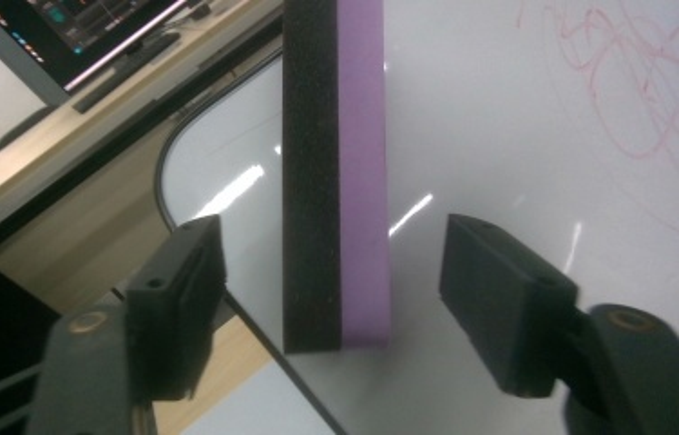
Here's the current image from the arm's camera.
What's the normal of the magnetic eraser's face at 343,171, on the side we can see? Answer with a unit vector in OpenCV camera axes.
[0.07, -0.08, -0.99]
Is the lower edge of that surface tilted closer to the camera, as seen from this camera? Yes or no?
yes
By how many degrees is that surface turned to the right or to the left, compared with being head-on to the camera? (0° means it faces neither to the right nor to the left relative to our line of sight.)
to the right by 5 degrees
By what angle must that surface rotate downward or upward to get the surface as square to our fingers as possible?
turn it downward by 23 degrees
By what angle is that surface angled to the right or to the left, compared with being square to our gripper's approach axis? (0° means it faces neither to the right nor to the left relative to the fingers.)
to the left by 3 degrees
